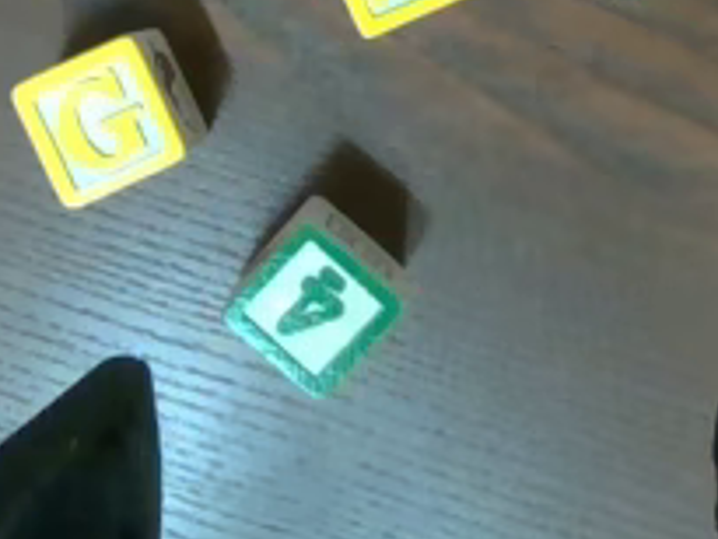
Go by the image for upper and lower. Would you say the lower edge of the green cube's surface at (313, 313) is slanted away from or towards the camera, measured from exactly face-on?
Away
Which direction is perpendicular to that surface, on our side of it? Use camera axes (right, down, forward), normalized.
x=-0.04, y=0.25, z=-0.97
